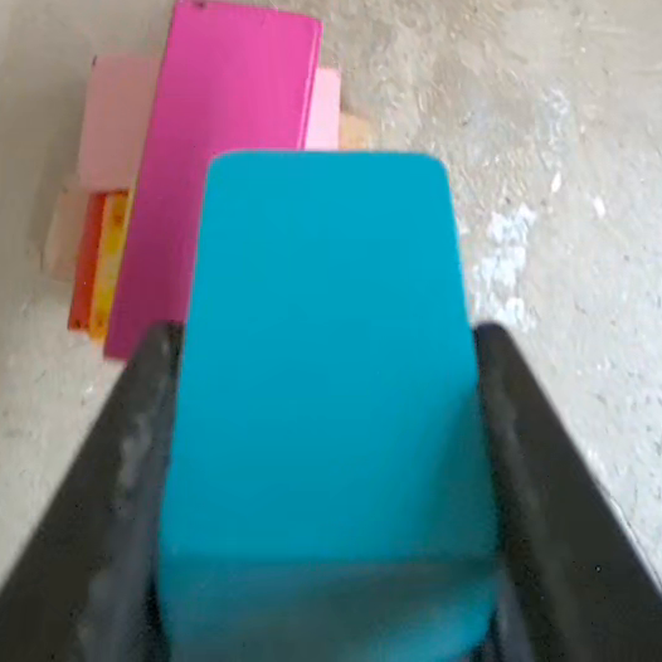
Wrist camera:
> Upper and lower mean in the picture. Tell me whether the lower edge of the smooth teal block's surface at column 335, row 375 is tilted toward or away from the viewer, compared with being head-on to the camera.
Toward the viewer.
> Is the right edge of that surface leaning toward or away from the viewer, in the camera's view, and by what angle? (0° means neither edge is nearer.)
Away from the viewer by 2 degrees.
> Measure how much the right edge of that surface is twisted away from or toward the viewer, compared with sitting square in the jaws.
Away from the viewer by 1 degree.
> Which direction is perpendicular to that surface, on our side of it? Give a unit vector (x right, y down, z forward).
x=0.03, y=-0.52, z=-0.85
